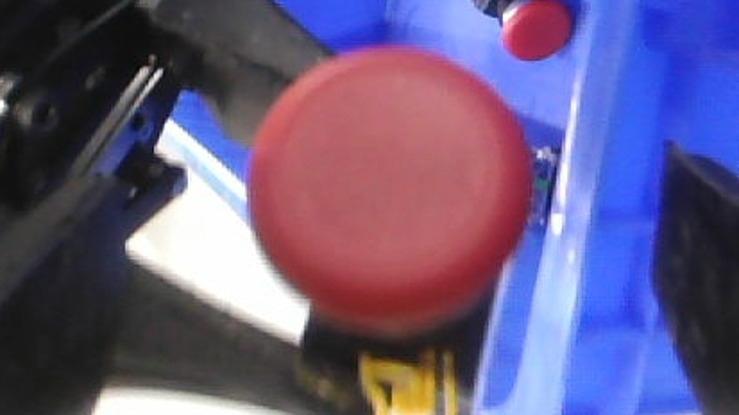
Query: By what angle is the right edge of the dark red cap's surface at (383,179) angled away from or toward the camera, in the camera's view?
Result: 8° toward.
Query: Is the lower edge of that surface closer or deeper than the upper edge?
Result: Closer.
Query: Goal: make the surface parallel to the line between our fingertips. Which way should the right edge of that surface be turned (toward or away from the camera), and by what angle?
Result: Turn it 7° away from the camera.
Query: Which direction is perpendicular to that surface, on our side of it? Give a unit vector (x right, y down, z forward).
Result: [-0.14, -0.24, -0.96]
